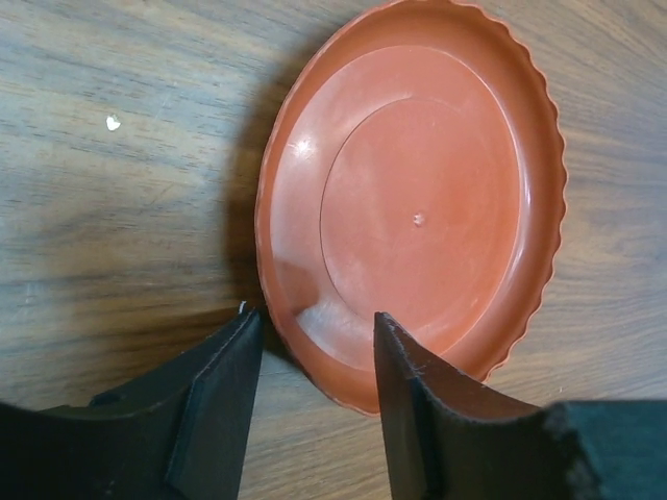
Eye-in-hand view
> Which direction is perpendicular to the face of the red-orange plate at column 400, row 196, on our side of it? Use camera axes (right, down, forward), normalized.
x=0.49, y=0.16, z=-0.86
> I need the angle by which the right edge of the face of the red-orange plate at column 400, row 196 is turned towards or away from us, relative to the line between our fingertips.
29 degrees away
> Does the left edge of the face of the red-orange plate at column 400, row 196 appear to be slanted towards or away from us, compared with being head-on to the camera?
towards
